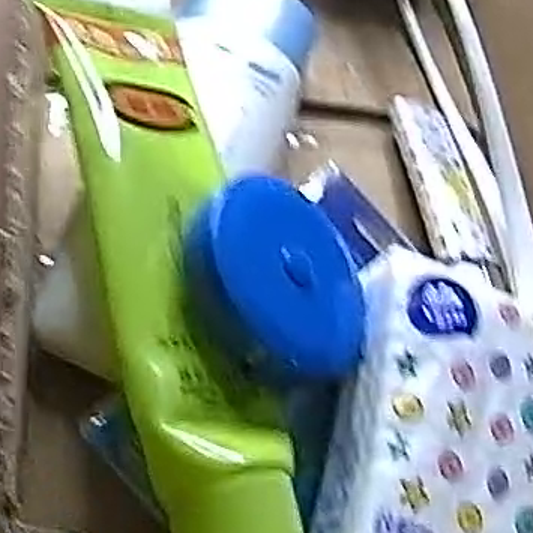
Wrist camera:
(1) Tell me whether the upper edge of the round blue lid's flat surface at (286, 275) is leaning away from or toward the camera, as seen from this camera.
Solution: away from the camera
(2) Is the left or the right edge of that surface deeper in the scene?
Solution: the right edge
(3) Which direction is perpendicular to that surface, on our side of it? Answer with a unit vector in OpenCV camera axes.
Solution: (0.62, -0.47, -0.63)
